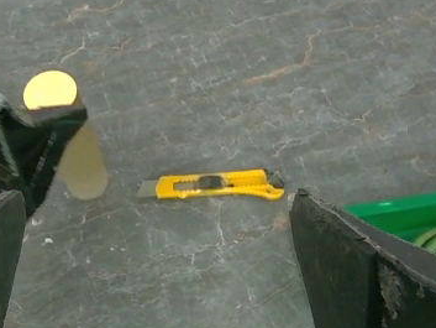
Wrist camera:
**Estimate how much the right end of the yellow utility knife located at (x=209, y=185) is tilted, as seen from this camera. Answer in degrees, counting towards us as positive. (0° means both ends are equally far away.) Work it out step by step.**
Ends: right (x=283, y=180); left (x=137, y=190)
Axis, left to right (right, down, forward): x=0.99, y=-0.07, z=0.09
Result: -4

